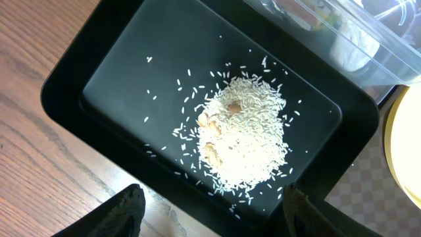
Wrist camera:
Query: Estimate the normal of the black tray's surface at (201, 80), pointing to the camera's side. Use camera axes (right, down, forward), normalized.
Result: (0.00, 0.06, -1.00)
